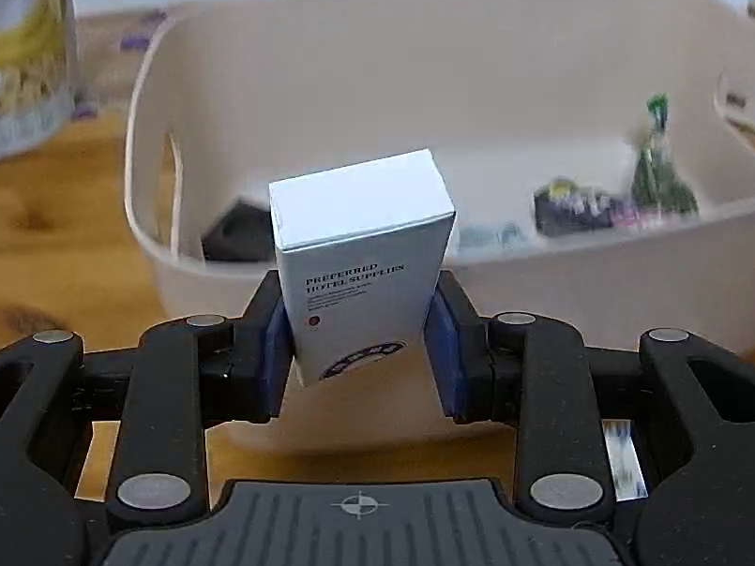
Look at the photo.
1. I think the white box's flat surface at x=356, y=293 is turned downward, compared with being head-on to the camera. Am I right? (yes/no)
Yes
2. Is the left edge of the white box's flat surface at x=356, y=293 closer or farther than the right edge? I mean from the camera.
Closer
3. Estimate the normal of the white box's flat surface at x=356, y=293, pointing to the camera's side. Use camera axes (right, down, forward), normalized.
(0.25, 0.82, -0.52)
